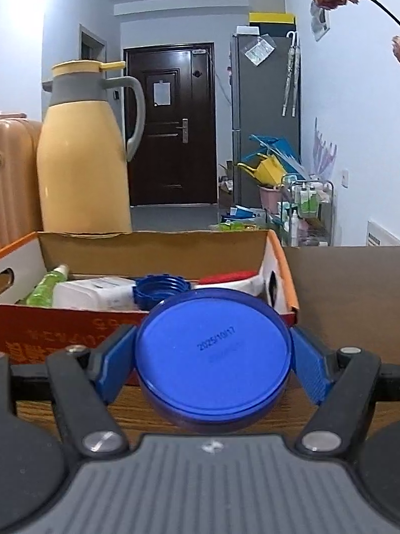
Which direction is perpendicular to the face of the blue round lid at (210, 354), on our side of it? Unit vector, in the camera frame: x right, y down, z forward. (0.02, -0.72, -0.70)
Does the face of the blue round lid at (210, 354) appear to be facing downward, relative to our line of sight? No.
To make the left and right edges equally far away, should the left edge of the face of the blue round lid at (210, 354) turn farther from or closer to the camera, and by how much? Turn it farther from the camera by 2 deg.
